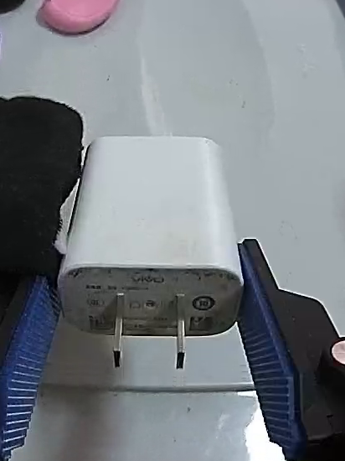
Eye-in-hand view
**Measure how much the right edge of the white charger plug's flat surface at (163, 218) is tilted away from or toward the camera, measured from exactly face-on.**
away from the camera by 1 degree

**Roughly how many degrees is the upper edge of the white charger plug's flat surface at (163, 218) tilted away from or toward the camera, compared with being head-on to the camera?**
away from the camera by 34 degrees

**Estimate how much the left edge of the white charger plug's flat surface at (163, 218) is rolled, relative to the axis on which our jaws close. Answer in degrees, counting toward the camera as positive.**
-1

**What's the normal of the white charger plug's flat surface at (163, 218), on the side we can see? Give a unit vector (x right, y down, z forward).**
[0.03, -0.54, -0.84]

